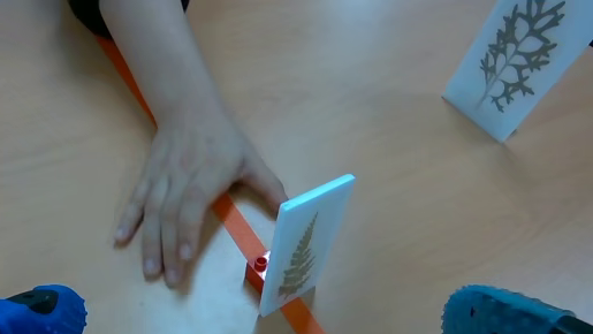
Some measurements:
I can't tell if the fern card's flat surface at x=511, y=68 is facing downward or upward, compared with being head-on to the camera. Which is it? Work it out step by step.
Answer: Normal (right, down, forward): x=-0.76, y=0.29, z=-0.58
Result: down
